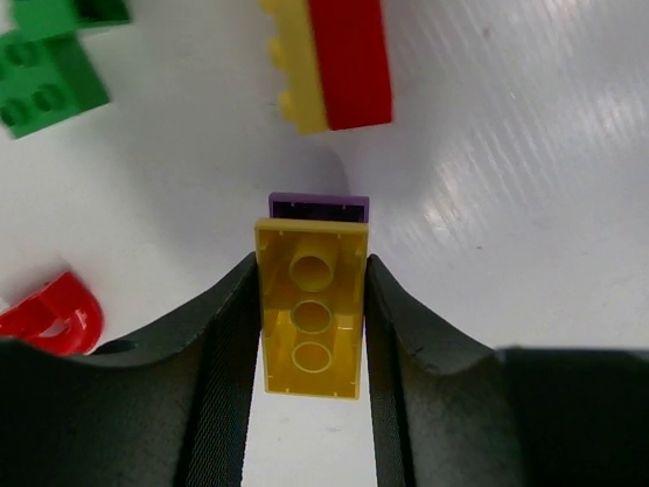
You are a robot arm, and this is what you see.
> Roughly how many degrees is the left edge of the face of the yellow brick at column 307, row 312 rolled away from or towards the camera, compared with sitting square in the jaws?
away by 1 degree
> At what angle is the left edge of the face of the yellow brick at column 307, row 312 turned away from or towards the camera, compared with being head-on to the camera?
away by 5 degrees
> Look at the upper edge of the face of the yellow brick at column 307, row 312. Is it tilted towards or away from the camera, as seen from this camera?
towards
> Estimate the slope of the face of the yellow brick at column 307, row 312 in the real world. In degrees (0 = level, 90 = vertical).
6 degrees
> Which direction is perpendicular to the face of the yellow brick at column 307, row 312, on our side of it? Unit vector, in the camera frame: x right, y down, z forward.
[-0.04, 0.42, -0.90]
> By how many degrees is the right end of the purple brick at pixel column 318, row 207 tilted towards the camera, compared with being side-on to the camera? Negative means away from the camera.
3
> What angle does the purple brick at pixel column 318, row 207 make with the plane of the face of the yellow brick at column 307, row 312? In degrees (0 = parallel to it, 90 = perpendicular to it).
1 degree
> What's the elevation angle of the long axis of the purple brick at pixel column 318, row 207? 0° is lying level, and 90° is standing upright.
4 degrees
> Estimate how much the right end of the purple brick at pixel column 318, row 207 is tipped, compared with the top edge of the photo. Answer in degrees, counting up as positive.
-3
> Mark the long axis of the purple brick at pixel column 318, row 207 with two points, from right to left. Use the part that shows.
column 368, row 210 and column 268, row 204
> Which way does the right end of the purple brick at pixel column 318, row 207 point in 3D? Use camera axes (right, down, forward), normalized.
[1.00, 0.06, -0.04]
